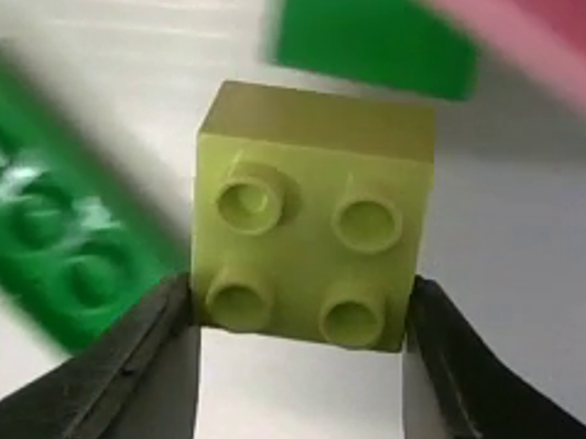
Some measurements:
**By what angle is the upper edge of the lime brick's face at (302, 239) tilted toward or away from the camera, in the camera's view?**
toward by 24 degrees

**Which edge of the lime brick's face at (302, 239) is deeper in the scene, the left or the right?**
left

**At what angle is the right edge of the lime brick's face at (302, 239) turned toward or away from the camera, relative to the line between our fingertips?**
toward by 6 degrees

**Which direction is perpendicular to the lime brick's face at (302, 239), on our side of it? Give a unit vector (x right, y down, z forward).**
x=-0.15, y=0.39, z=-0.91

